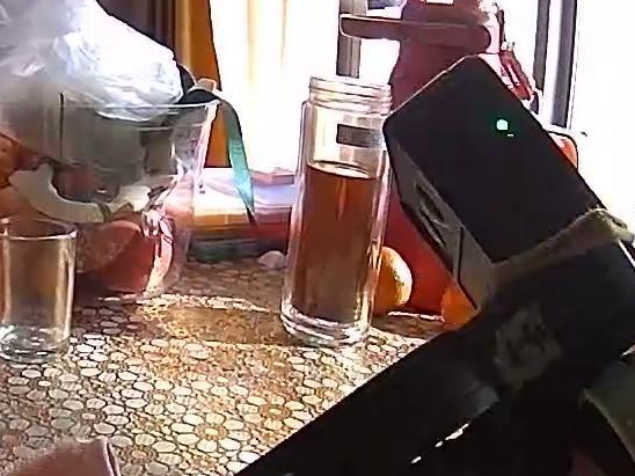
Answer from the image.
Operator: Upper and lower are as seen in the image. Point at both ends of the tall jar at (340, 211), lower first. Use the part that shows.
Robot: (325, 344) and (349, 77)
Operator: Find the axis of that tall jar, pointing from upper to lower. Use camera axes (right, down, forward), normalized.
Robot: (-0.11, 0.95, 0.28)
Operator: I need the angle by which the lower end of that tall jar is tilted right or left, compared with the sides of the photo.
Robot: left by 5 deg
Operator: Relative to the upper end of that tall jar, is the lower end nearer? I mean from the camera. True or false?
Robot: false
